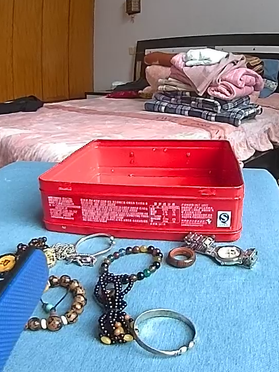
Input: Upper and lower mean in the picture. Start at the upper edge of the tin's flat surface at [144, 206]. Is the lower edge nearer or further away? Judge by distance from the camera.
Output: further away
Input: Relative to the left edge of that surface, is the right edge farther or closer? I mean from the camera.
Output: closer
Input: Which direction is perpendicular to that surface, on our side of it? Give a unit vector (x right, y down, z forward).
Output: x=-0.19, y=0.34, z=-0.92
